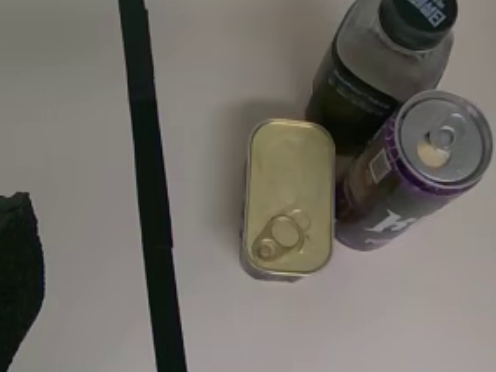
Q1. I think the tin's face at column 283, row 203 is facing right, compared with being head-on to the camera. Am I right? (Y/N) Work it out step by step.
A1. Normal (right, down, forward): [0.09, -0.25, -0.96]
Result: Y

